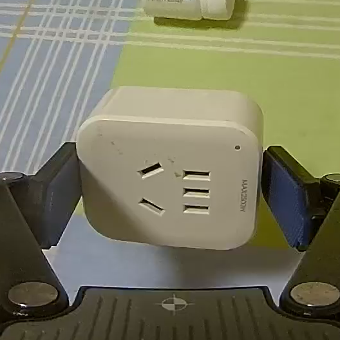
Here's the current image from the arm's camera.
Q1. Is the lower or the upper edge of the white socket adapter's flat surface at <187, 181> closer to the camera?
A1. the upper edge

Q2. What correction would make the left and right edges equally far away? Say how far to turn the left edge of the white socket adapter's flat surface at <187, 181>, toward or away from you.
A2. turn it 9 degrees toward me

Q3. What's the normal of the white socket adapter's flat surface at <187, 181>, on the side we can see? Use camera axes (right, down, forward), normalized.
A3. (-0.16, 0.51, -0.84)

